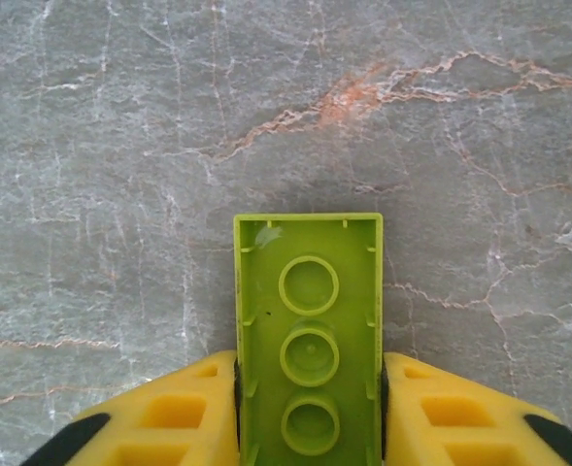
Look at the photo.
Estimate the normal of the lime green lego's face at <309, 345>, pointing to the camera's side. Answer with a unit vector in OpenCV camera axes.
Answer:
[-0.15, 0.06, -0.99]
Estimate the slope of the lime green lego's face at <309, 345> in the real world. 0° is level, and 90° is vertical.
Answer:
1°
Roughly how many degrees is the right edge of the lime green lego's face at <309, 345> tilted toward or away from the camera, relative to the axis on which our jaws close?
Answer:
4° toward the camera
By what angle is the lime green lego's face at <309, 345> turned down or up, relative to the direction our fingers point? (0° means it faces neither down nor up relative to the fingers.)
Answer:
23° up
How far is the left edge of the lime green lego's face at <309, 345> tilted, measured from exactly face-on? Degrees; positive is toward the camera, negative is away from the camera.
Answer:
-5
